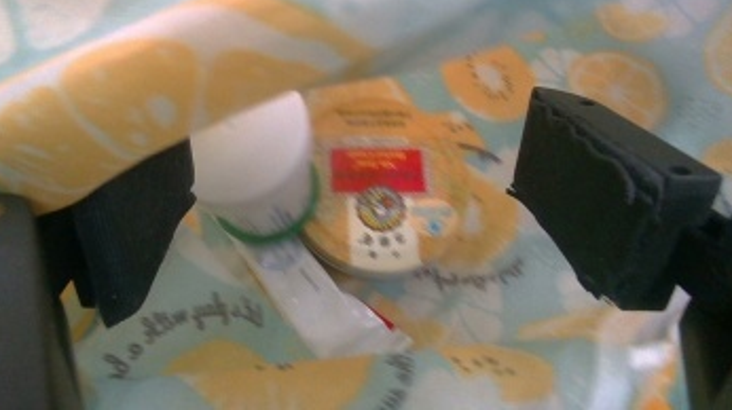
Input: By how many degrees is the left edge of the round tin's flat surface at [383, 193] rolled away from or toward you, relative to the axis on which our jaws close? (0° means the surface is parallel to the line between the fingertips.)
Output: 4 degrees toward me
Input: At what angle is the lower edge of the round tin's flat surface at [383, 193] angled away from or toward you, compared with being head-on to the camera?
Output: 19 degrees toward me
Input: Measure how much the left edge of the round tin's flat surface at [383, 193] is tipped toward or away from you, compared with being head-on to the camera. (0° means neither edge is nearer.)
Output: 11 degrees toward me
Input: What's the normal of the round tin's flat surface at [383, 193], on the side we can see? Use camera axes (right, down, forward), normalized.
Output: [0.15, -0.30, -0.94]
